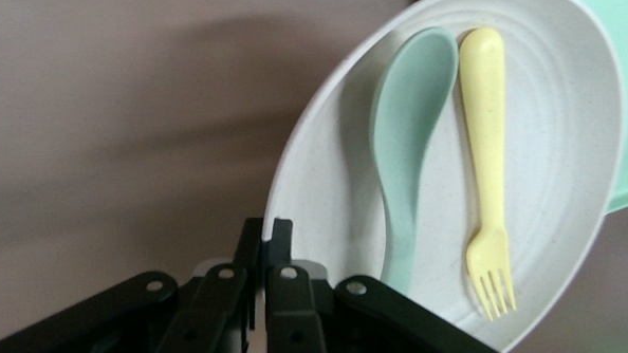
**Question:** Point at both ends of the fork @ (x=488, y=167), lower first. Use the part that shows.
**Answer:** (x=494, y=320) and (x=481, y=28)

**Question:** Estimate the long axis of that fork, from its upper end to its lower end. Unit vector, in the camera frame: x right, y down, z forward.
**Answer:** x=0.17, y=0.86, z=0.48

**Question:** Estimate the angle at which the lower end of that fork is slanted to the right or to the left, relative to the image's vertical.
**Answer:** right by 3°

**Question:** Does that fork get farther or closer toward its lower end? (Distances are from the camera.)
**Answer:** farther

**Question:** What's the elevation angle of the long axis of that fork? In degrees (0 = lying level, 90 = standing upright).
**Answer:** 2°

